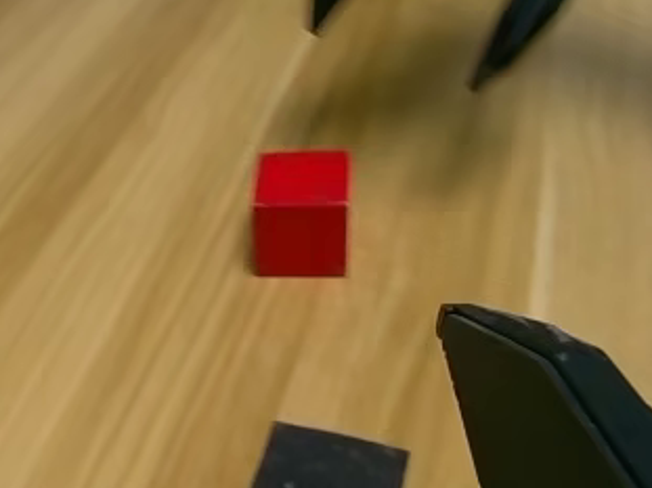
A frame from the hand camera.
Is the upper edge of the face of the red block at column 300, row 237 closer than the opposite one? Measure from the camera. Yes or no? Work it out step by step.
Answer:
Normal (right, down, forward): [0.01, 0.60, -0.80]
Result: yes
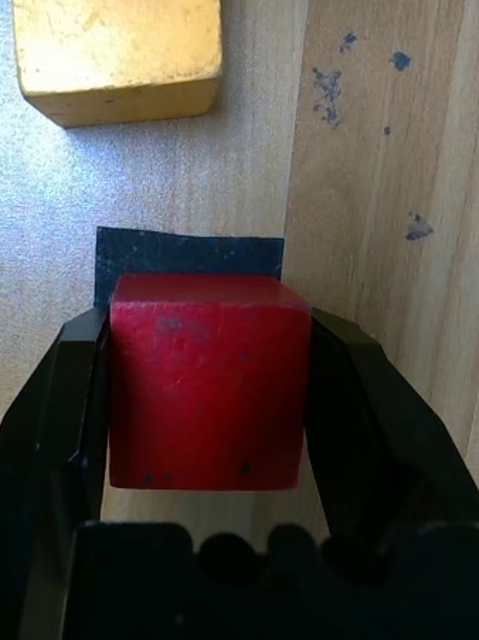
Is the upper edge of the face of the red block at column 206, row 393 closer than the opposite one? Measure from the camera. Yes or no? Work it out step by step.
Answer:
Normal (right, down, forward): [0.16, 0.21, -0.96]
Result: yes
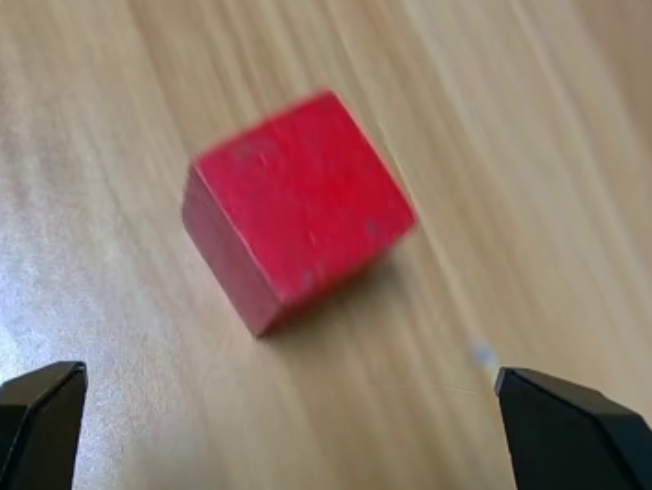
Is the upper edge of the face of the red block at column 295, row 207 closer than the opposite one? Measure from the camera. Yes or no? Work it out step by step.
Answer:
Normal (right, down, forward): [0.22, -0.34, -0.91]
Result: no
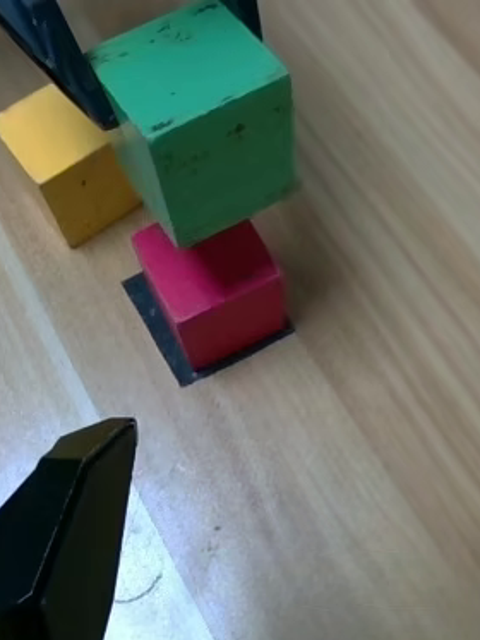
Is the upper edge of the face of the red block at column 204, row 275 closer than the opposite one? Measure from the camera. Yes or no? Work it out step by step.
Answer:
Normal (right, down, forward): [-0.07, -0.46, -0.89]
Result: no
